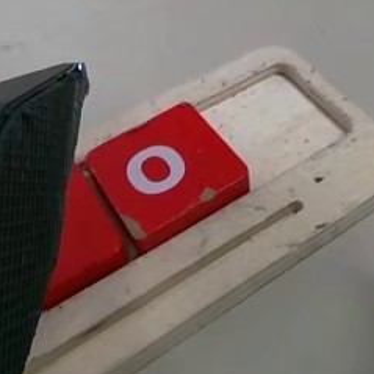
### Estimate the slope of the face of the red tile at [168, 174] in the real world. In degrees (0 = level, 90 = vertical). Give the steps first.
Normal (right, down, forward): (-0.11, -0.59, -0.80)
Up: (-0.10, -0.60, -0.79)
Result: 1 degree

